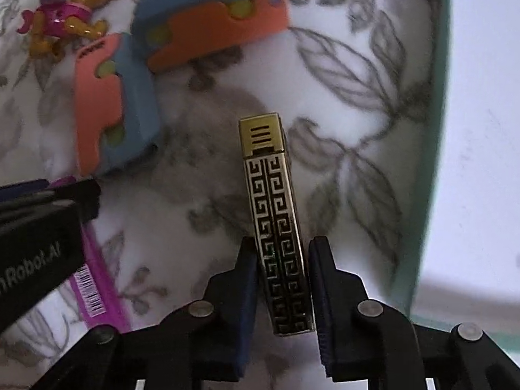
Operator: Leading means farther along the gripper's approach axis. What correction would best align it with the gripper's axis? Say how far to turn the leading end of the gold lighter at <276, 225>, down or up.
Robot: turn it 67° down
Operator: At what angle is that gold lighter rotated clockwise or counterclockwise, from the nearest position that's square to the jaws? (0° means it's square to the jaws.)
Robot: 9° counterclockwise
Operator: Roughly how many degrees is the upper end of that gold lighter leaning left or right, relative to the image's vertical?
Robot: 9° left
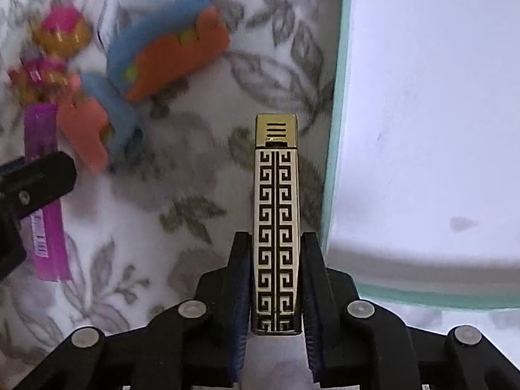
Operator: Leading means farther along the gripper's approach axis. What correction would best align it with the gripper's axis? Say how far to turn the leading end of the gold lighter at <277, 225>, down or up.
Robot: turn it 48° down
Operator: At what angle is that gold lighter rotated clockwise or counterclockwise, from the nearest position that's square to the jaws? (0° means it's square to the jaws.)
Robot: 2° clockwise
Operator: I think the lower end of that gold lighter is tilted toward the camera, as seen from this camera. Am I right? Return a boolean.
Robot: true
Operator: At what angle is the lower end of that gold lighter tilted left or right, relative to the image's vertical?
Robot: 1° left
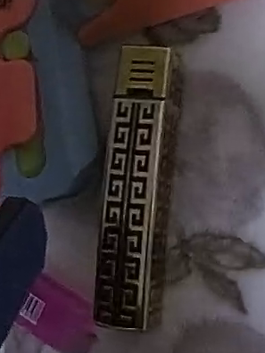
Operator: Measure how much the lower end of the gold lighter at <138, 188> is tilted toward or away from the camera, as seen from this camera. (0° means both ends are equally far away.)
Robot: 3° toward
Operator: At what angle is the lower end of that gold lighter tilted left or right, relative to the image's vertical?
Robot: 6° left
